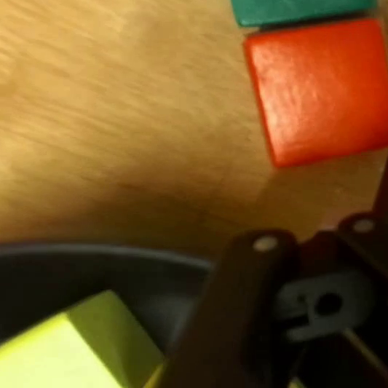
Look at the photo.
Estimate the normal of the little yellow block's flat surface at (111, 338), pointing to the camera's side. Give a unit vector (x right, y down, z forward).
[0.84, -0.48, -0.26]
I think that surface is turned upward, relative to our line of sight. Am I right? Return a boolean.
True
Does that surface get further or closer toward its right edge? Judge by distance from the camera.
Further.
